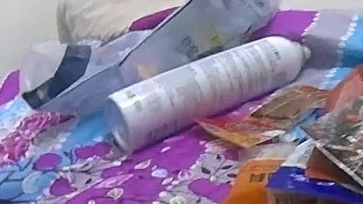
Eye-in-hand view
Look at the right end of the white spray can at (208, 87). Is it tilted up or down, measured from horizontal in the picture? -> up
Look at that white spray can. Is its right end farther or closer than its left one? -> farther
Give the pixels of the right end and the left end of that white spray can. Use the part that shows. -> (308, 48) and (111, 132)
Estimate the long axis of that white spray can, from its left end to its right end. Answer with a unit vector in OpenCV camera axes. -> (0.83, -0.36, 0.42)
